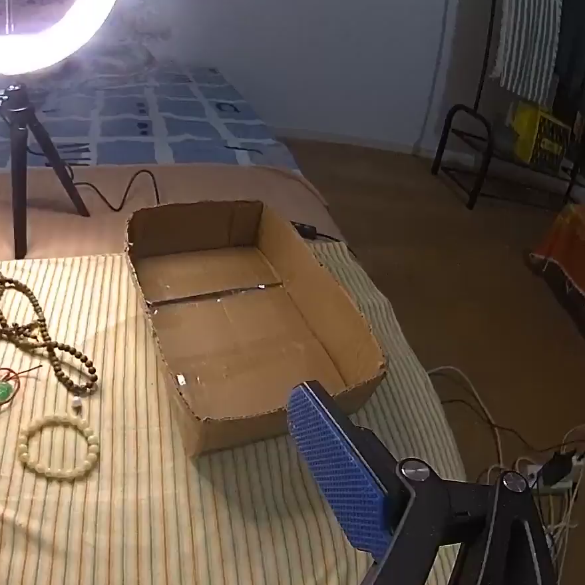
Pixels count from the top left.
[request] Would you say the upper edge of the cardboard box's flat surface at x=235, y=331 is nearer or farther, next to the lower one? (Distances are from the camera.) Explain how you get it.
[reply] Normal (right, down, forward): (0.23, -0.74, -0.63)
Result: farther
